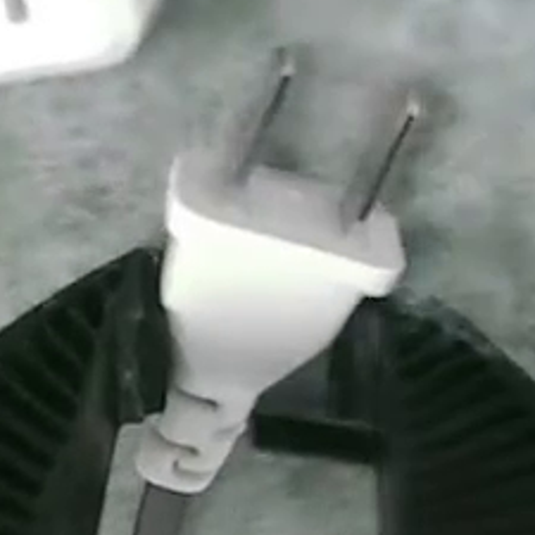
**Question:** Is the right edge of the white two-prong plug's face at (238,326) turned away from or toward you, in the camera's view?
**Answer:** Toward

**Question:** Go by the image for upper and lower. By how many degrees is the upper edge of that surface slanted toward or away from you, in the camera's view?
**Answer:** 47 degrees toward

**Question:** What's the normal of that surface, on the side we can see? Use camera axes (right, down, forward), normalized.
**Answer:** [-0.09, 0.69, -0.72]

